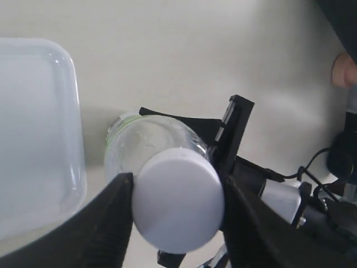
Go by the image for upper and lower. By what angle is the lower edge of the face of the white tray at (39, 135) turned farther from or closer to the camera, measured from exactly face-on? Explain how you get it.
Normal (right, down, forward): [0.55, 0.23, -0.81]
Result: 14° farther
